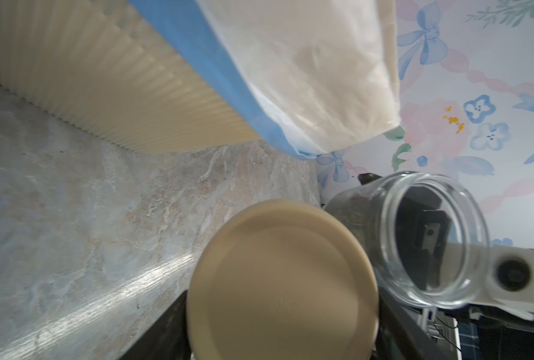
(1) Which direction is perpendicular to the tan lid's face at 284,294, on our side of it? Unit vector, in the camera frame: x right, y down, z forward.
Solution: x=0.03, y=-0.12, z=-0.99
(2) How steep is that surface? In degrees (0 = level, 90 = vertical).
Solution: 49°
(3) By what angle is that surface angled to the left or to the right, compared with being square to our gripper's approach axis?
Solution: right by 8°
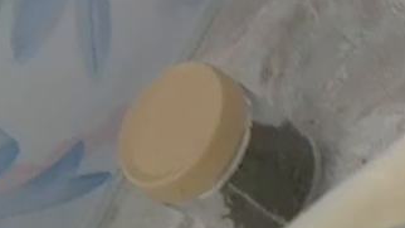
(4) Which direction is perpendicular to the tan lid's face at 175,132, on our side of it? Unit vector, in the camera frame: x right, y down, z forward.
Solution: x=-0.65, y=-0.38, z=-0.66
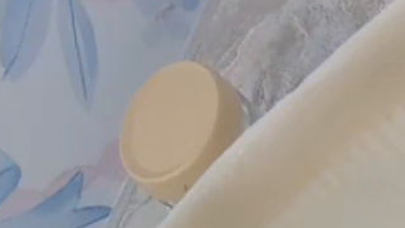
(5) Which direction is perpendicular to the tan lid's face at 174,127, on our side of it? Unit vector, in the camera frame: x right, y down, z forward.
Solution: x=-0.64, y=-0.43, z=-0.63
